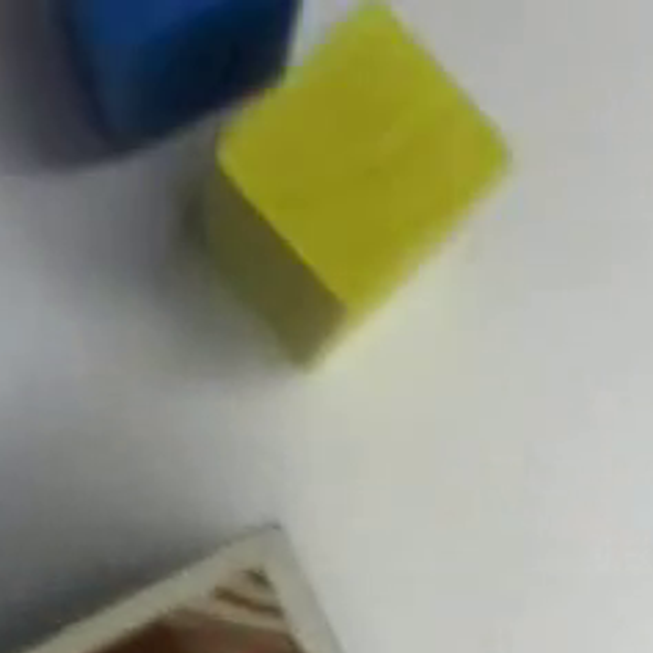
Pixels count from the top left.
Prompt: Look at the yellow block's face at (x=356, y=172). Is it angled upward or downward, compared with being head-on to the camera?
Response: up

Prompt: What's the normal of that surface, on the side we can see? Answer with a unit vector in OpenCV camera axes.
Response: (0.13, -0.20, -0.97)

